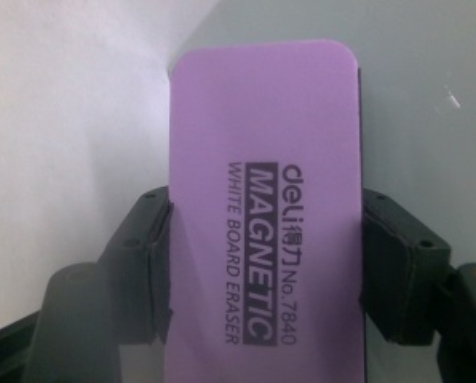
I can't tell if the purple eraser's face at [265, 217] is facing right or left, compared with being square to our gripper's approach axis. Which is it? Left
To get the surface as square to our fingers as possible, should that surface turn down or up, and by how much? Turn it 24° down
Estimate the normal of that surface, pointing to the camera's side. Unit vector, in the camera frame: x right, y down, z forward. x=-0.11, y=-0.11, z=-0.99
